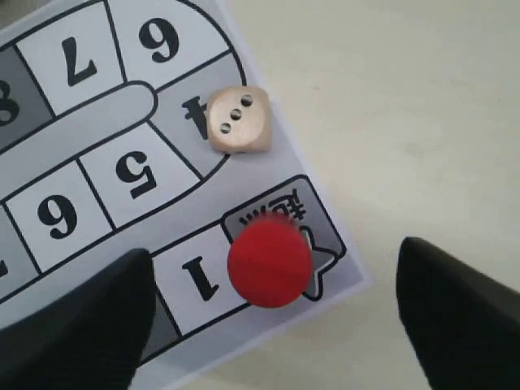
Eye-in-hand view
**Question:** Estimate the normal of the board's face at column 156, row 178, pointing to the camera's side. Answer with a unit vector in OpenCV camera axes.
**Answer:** (-0.03, 0.03, -1.00)

